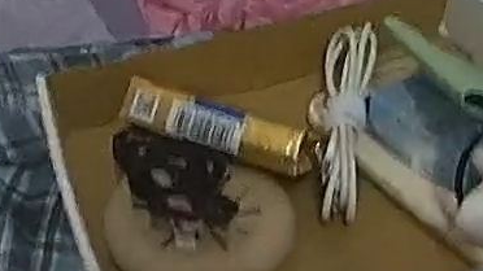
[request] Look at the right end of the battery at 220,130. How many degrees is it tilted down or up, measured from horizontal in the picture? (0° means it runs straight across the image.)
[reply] Down by 19°
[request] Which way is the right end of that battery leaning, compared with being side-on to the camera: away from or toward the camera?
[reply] Toward
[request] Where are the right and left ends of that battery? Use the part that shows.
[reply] 318,161 and 124,96
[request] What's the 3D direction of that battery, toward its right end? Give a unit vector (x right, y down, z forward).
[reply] [0.91, 0.30, -0.29]
